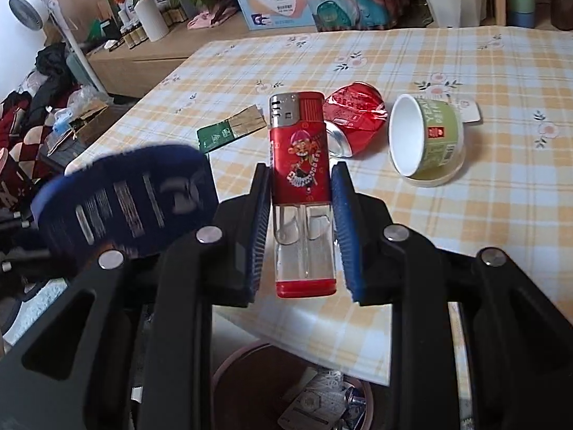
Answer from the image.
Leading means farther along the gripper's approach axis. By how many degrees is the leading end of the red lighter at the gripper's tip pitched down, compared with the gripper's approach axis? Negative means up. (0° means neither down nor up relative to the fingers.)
-51

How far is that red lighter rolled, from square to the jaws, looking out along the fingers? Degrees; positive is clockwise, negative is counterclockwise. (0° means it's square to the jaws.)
-5

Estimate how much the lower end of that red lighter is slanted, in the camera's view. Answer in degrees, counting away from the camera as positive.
-7

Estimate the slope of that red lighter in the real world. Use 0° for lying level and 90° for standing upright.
32 degrees

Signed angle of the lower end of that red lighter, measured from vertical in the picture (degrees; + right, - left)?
4

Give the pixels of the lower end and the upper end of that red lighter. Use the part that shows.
x=309, y=297 and x=294, y=92

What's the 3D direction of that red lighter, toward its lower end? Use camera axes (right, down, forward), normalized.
[0.06, 1.00, -0.05]

